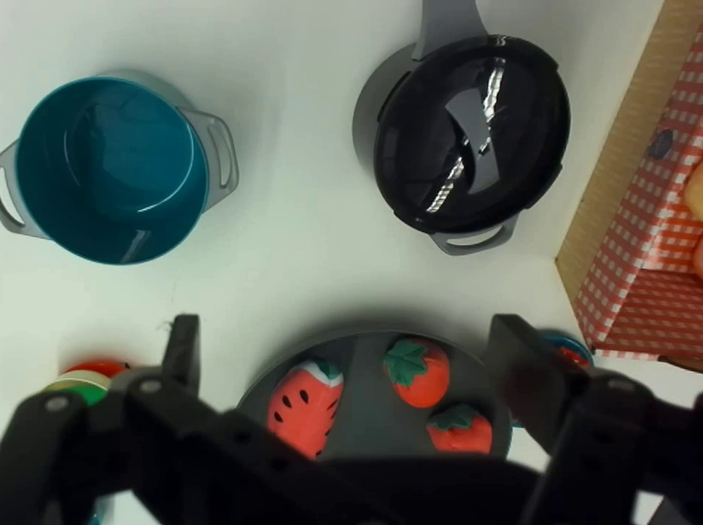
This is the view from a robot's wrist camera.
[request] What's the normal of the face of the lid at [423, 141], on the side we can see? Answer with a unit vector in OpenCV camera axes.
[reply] (0.25, 0.45, -0.86)
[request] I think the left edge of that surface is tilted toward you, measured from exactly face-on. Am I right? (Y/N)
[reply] Y
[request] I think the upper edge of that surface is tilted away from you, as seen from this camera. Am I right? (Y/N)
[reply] N
